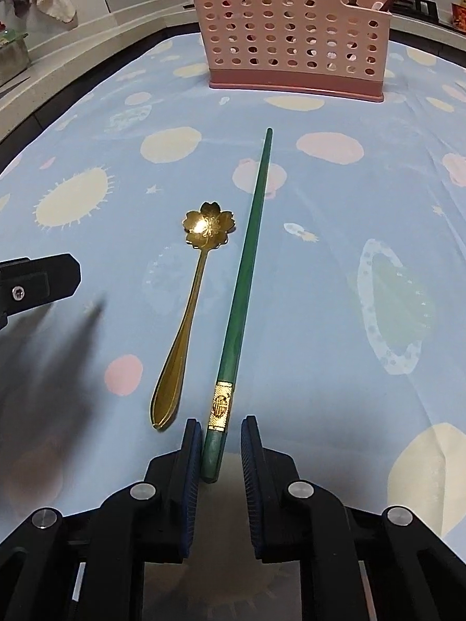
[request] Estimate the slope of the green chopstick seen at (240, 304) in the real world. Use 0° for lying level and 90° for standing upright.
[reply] 1°.
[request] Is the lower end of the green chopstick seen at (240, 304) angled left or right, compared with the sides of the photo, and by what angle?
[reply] 10° left.
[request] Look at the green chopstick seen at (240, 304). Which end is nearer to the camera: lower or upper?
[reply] Lower.
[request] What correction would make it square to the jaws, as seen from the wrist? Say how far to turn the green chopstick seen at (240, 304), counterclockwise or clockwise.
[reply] Turn it 13° counterclockwise.
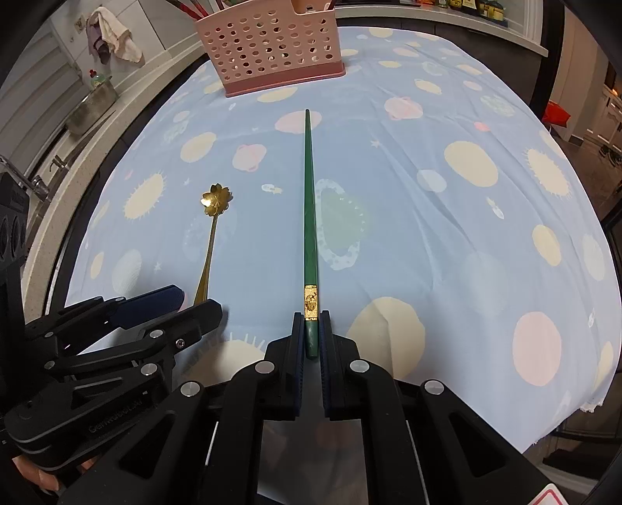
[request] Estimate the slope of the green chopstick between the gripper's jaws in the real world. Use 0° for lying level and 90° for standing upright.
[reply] 3°.
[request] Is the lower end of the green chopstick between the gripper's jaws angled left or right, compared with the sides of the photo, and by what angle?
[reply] 1° right.
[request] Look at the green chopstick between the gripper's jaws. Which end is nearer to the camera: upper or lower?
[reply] Lower.
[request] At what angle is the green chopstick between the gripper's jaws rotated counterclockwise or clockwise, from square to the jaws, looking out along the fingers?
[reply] 2° counterclockwise.
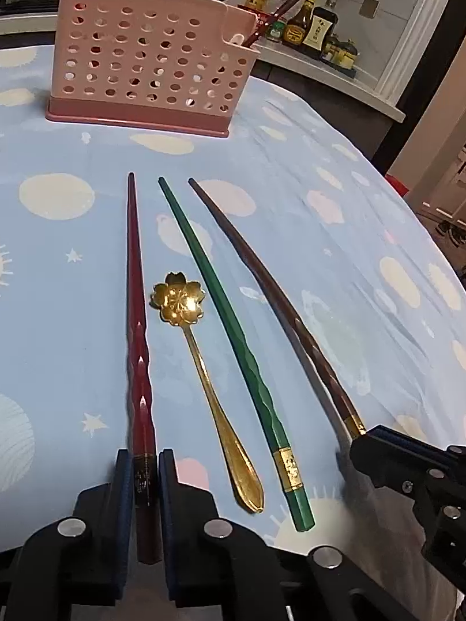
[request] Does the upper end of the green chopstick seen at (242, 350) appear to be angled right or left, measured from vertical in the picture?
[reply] Left.
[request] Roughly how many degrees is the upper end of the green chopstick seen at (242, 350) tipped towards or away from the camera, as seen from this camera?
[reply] 30° away.
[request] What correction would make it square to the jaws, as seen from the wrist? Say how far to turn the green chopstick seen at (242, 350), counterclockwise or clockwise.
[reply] Turn it 19° clockwise.
